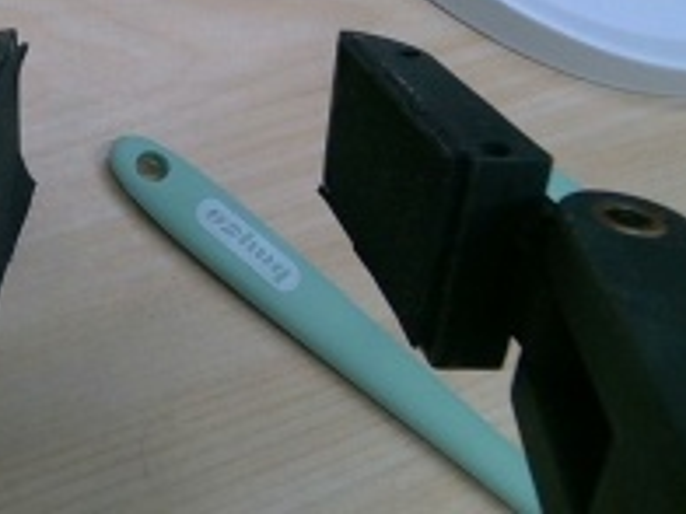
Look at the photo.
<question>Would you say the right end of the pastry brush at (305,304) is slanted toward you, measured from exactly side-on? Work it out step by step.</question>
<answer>Ends: right (545,506); left (113,142)
Axis, left to right (right, down, forward): (0.75, 0.63, 0.21)
Result: No</answer>
